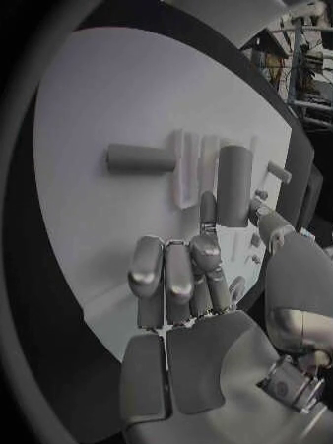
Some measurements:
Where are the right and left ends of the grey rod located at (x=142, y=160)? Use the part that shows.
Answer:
(x=176, y=163) and (x=106, y=159)
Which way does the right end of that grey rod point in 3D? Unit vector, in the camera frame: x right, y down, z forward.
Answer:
(0.93, -0.10, 0.34)
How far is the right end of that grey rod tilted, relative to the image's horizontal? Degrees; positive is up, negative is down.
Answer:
-3
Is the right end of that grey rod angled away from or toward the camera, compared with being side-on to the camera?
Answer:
Away from the camera.
